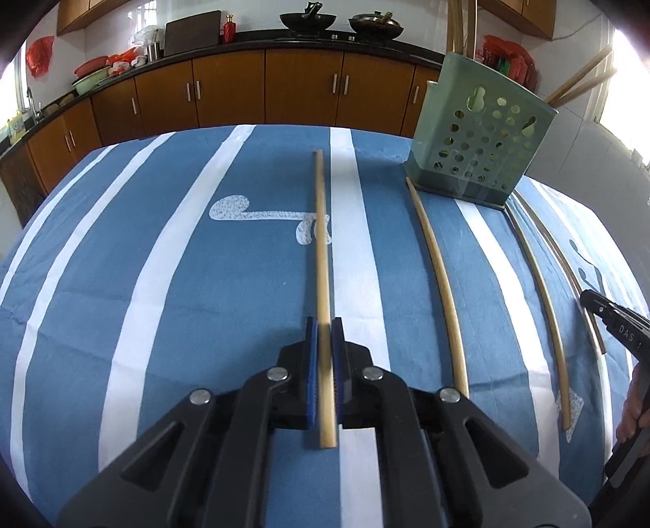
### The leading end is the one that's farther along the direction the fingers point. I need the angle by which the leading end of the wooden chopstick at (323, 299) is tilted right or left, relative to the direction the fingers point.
left by 2°

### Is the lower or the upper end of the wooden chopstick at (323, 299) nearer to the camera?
the lower end

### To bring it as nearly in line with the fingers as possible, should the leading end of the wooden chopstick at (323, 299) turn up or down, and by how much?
turn it down by 36°

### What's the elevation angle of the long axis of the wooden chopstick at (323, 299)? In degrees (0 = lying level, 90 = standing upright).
1°

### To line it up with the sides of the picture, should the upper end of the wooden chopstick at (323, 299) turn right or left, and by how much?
turn it right by 2°

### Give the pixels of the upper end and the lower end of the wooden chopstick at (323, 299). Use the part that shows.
(318, 150) and (328, 448)

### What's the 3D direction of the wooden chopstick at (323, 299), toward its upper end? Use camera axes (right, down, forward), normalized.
(-0.03, -0.78, 0.63)

